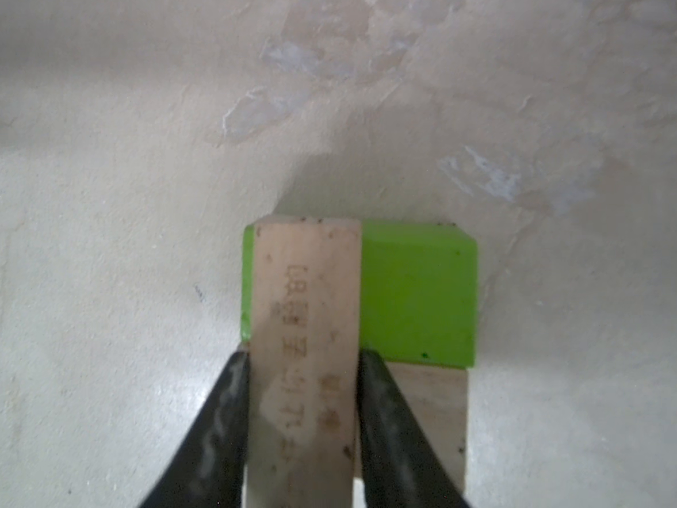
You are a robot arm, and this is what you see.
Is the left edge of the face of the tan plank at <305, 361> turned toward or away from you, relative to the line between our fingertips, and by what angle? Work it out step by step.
Normal (right, down, forward): (-0.07, 0.18, -0.98)
Line between the fingertips: (1.00, -0.01, 0.09)
Result: 9 deg away
